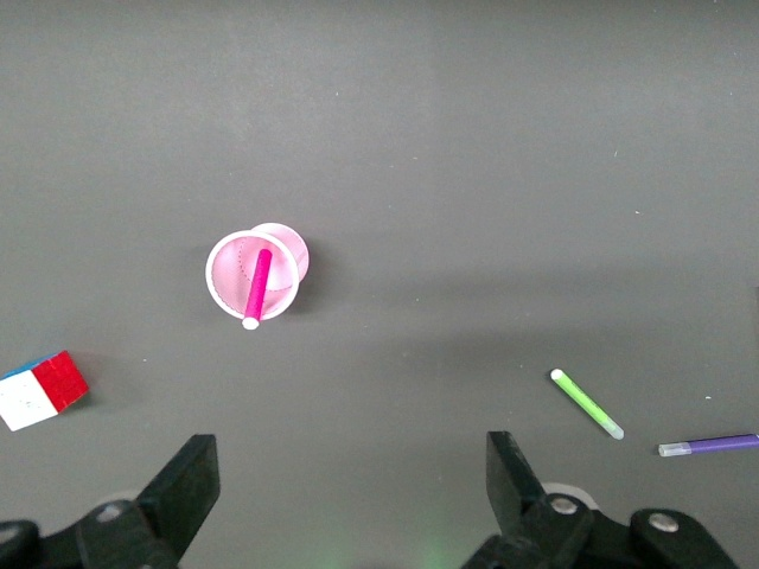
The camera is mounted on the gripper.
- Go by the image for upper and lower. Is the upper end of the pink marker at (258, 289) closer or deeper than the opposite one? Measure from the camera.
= Deeper
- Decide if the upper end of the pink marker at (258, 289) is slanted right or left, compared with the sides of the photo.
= Right
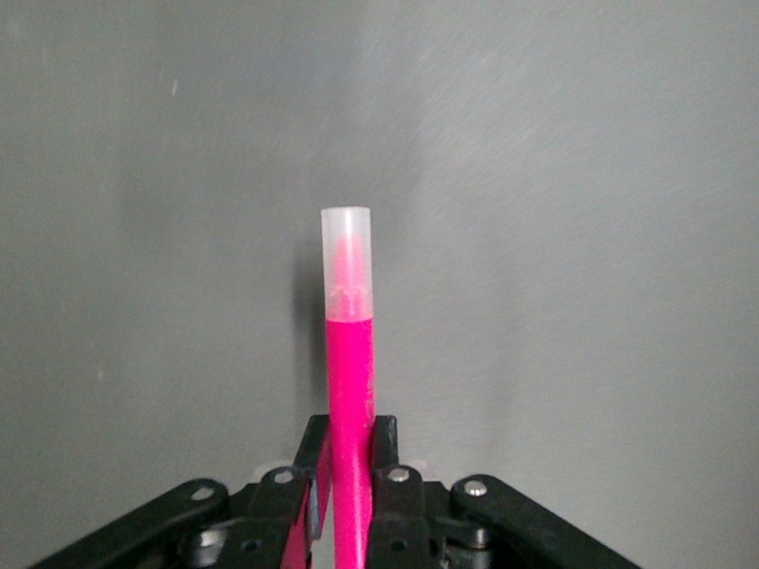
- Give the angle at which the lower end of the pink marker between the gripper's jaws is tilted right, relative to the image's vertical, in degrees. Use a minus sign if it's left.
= 1
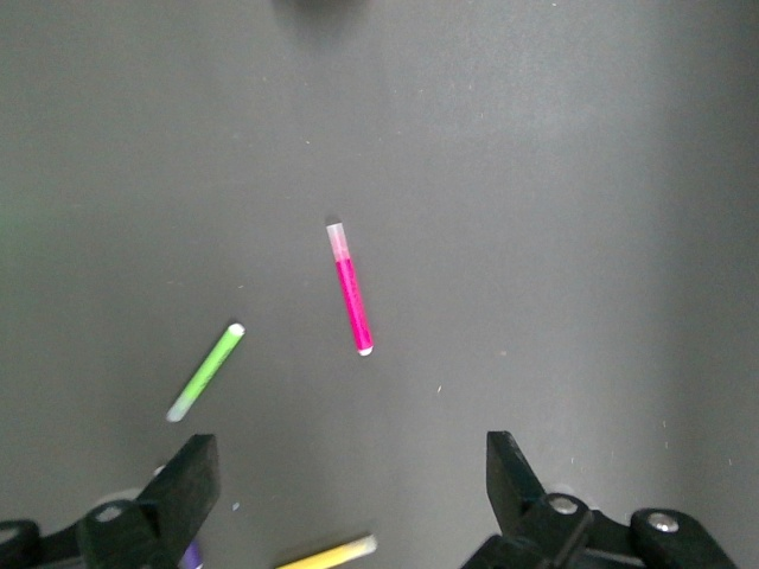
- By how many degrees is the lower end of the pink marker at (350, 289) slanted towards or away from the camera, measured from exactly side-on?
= Away by 5°
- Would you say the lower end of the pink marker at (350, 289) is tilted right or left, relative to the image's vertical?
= Right
